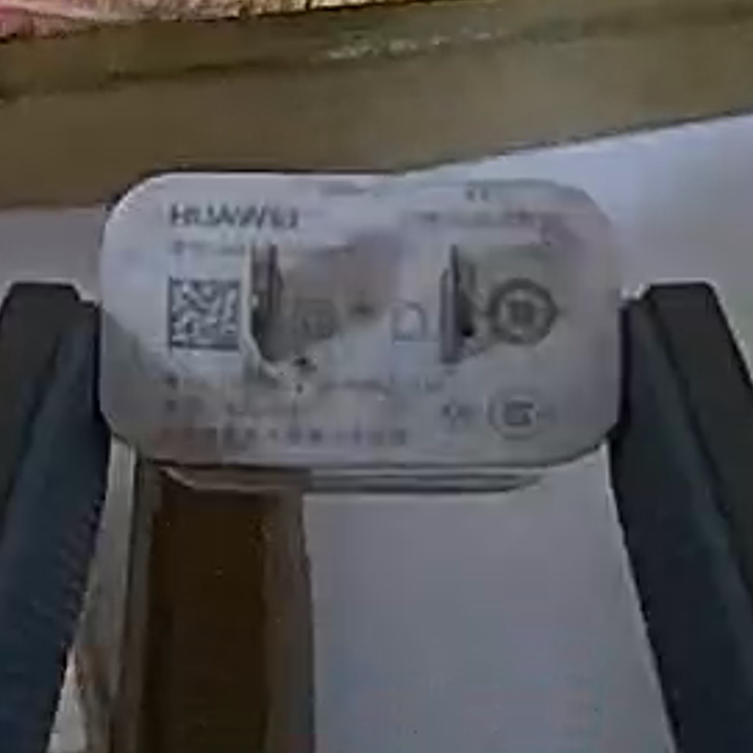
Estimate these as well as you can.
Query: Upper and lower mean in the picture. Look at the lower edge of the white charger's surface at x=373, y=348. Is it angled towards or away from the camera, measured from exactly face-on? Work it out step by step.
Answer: Normal (right, down, forward): [-0.14, -0.14, -0.98]
Result: towards the camera
